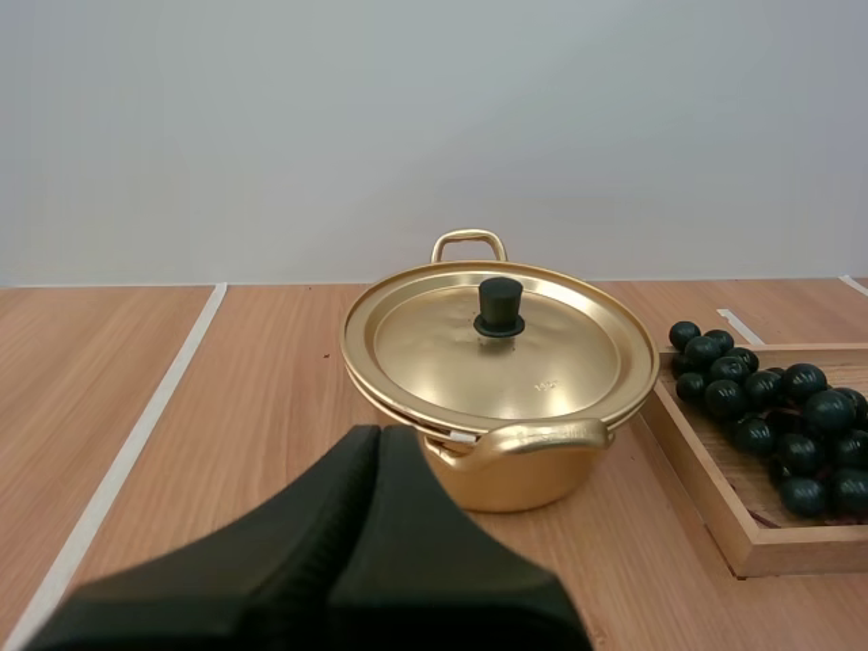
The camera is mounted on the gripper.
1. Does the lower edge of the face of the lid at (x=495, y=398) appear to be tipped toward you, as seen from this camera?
yes
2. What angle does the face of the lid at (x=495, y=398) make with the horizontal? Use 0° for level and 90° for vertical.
1°
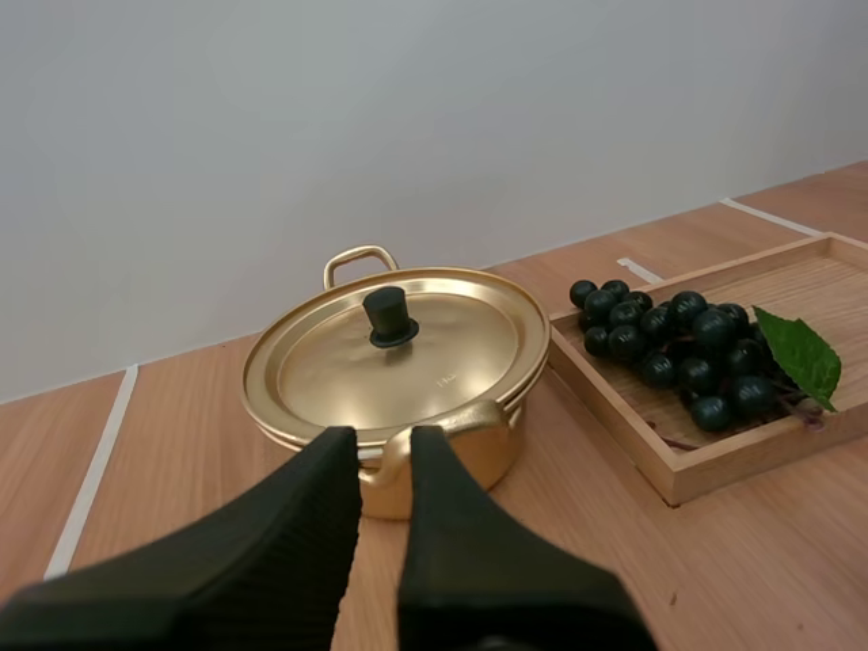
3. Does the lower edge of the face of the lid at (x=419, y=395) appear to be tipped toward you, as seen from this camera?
yes
